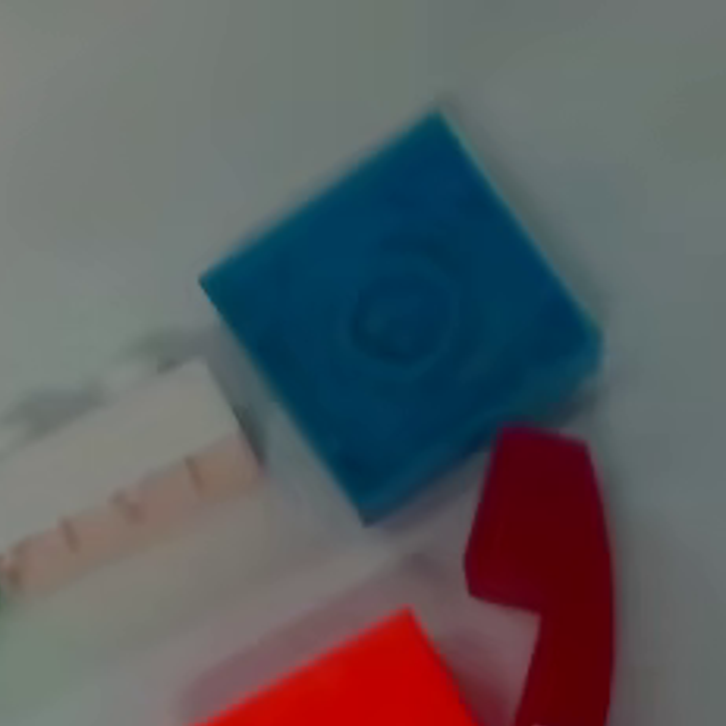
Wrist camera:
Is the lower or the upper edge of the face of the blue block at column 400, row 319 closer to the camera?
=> The lower edge
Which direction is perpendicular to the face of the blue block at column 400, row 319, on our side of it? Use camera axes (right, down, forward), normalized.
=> [-0.10, -0.33, -0.94]
